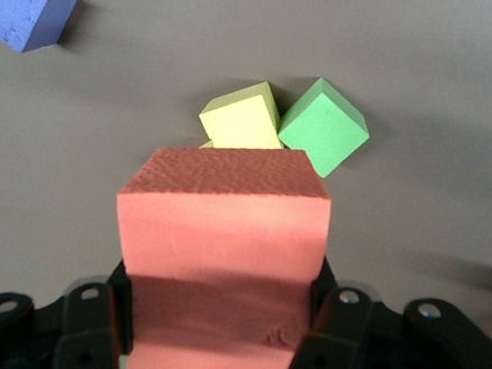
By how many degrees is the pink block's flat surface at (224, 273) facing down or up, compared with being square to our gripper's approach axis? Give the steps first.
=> Normal (right, down, forward): [-0.02, 0.31, -0.95]
Fingers: [0.02, -0.26, 0.96]
Result: 3° down
